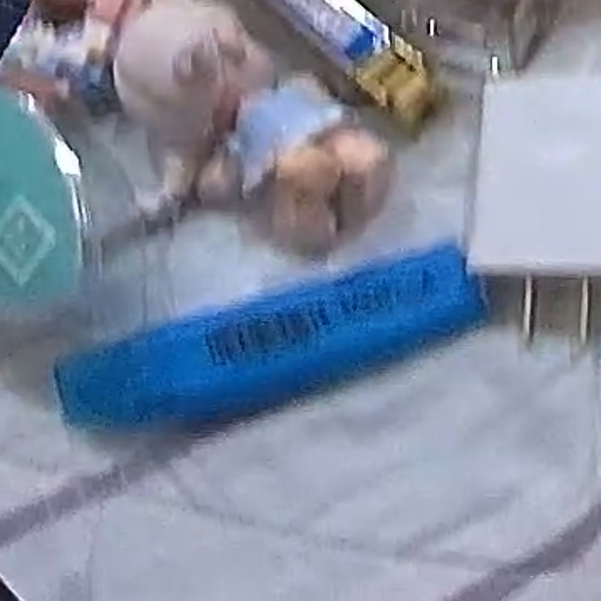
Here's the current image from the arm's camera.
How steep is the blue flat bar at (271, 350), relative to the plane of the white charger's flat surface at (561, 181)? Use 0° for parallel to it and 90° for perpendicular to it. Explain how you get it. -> Ends: right (476, 273); left (60, 408)
Axis, left to right (right, down, forward): x=0.92, y=-0.37, z=-0.14
Other normal: x=-0.34, y=-0.20, z=-0.92
Result: 6°
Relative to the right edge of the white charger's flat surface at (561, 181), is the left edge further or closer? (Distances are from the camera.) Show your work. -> Normal (right, down, forward): x=-0.34, y=-0.20, z=-0.92
Result: Further
